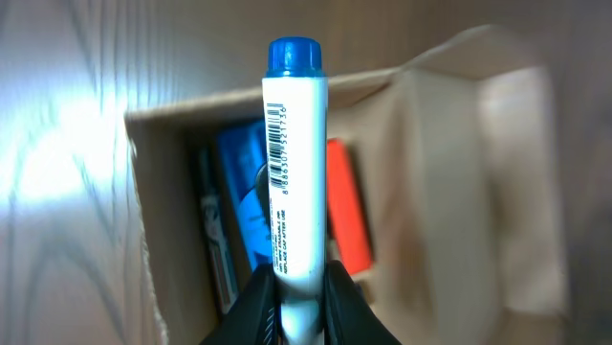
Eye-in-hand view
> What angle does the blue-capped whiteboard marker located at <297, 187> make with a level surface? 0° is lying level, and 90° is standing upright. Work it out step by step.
Ends: lower <301, 343>; upper <293, 37>
Axis, upper to lower (right, down, forward): (0.02, 0.97, 0.26)
Up: (0.10, 0.08, -0.99)
Result: 10 deg.
